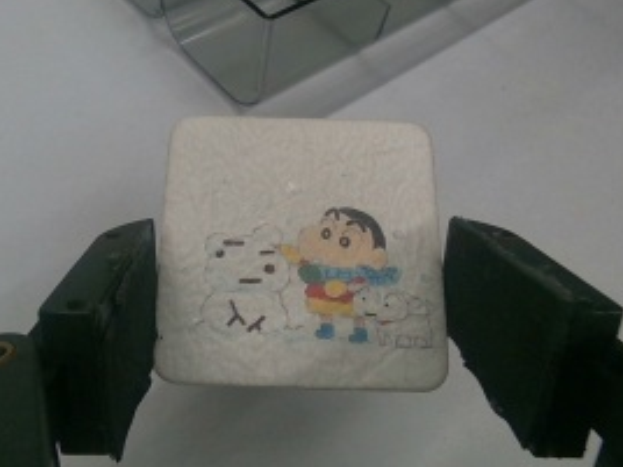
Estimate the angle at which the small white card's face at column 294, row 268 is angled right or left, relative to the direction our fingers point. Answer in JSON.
{"direction": "none", "degrees": 0}
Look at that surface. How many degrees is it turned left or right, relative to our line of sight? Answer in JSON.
{"direction": "right", "degrees": 5}
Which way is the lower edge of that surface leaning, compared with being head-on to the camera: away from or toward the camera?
Toward.
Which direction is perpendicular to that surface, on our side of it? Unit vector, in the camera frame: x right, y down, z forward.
[0.12, -0.30, -0.95]
